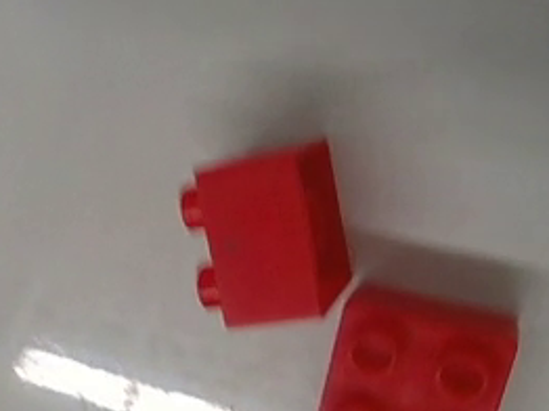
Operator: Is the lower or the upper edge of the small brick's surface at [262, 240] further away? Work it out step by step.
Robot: Normal (right, down, forward): x=-0.28, y=0.13, z=-0.95
Result: lower
